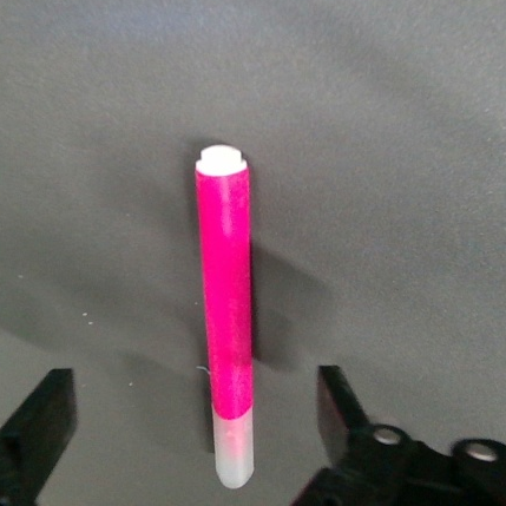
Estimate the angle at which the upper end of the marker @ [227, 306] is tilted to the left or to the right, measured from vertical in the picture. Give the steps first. Ends: upper [220, 145]; lower [235, 487]
Result: to the left by 2°
